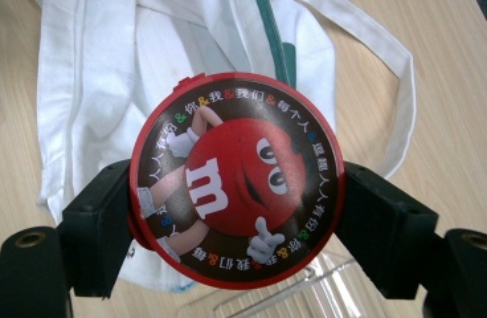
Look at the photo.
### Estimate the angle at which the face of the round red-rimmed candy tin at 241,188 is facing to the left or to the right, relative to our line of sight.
To the right by 11 degrees

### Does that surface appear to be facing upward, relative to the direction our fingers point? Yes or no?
Yes

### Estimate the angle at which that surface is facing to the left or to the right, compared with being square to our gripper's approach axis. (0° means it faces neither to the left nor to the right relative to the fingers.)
To the right by 3 degrees

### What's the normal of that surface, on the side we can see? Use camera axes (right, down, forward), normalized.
x=0.19, y=0.03, z=-0.98

